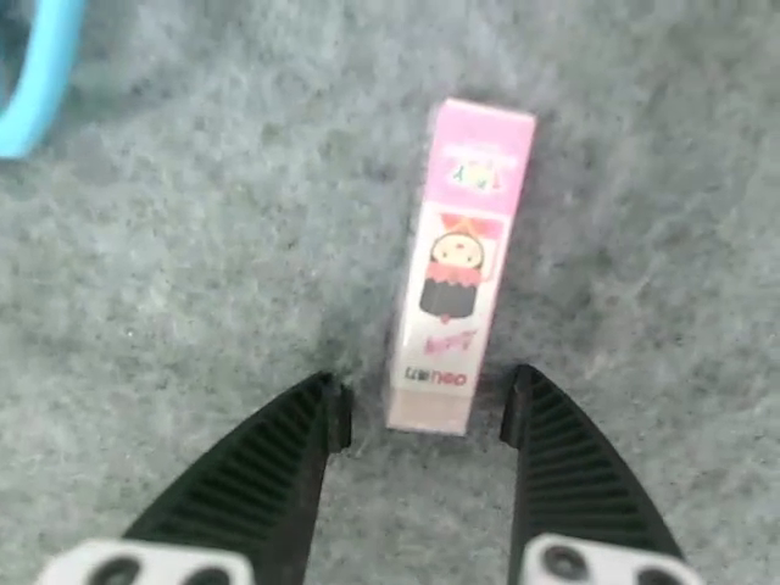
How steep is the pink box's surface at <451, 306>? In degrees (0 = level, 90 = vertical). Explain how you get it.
Normal (right, down, forward): (0.08, 0.30, -0.95)
Up: (0.08, 0.27, -0.96)
Result: 1°.
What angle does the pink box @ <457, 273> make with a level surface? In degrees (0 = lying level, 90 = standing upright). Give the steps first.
Ends: lower <422, 434>; upper <494, 106>
Axis, upper to lower (right, down, forward): (-0.18, 0.94, 0.28)
Up: (0.08, 0.27, -0.96)
Result: 1°.
